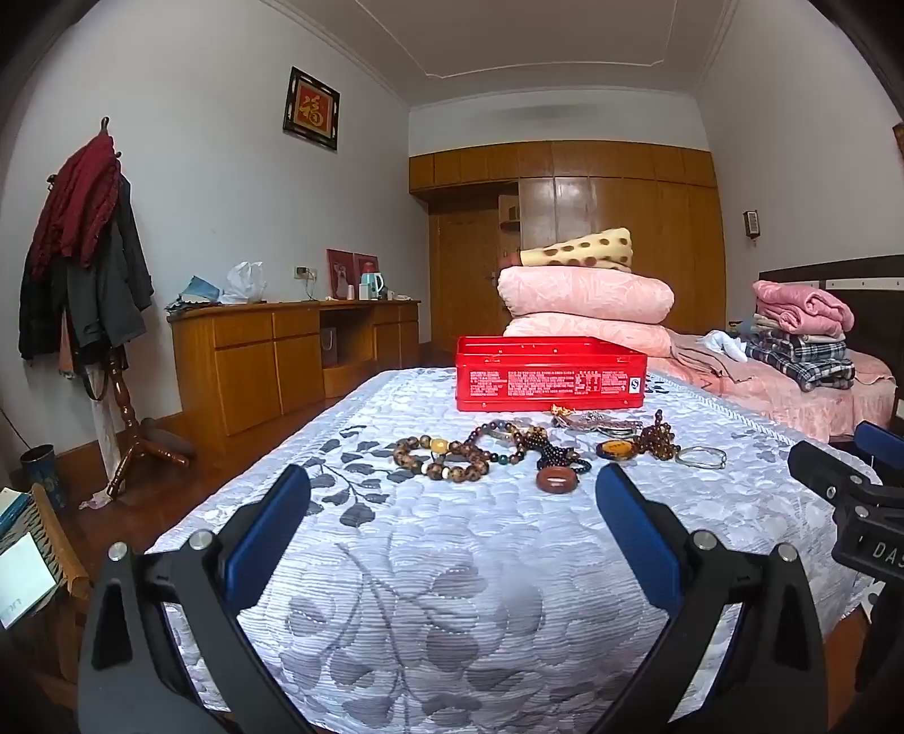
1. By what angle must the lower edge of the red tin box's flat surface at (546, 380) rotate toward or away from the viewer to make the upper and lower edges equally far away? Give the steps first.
Normal (right, down, forward): [-0.05, 0.17, -0.98]
Result: turn it 12° toward the viewer
